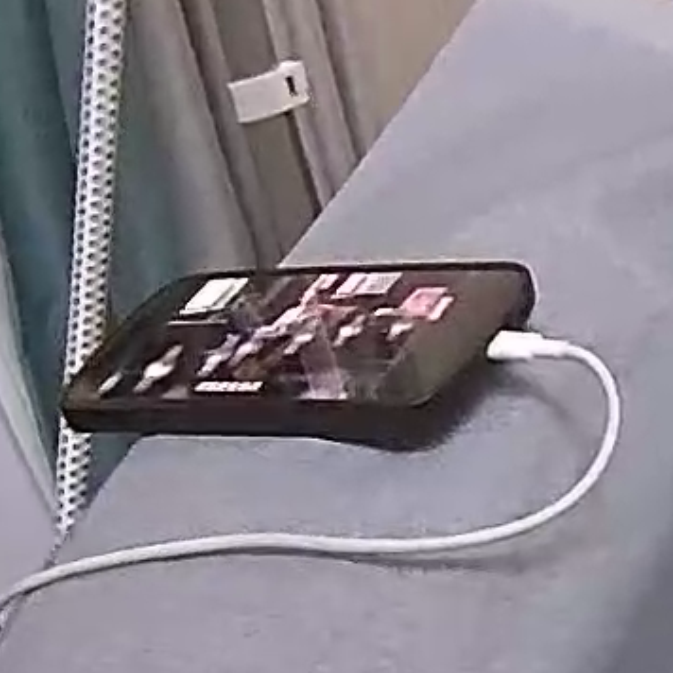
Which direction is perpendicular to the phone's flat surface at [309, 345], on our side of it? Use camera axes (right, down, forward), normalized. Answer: (-0.31, -0.83, -0.46)
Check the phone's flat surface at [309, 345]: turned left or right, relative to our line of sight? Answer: Left.
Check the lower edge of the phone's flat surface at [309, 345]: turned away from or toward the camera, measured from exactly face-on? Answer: Toward.
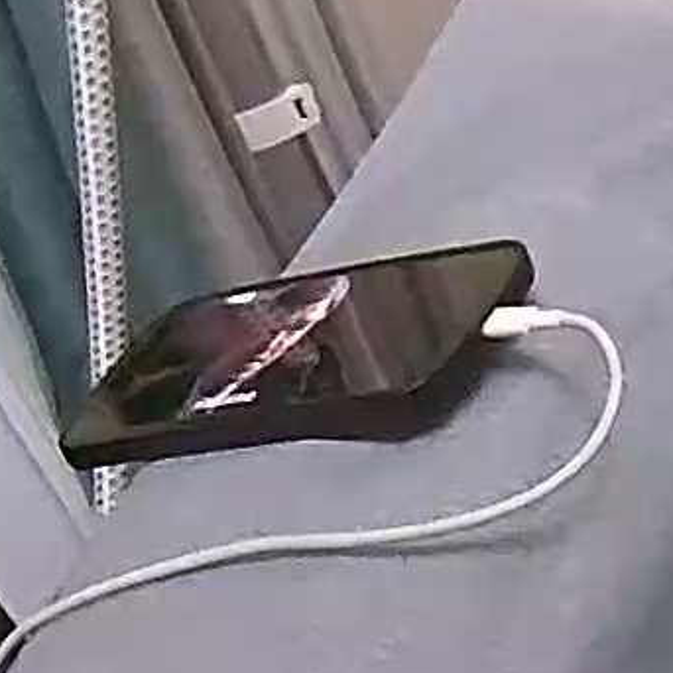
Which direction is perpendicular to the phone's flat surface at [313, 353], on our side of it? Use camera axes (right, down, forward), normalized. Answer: (-0.43, -0.80, -0.42)
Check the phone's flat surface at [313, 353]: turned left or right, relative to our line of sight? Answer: Left.
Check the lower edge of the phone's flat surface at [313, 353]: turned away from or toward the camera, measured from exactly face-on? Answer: Toward.
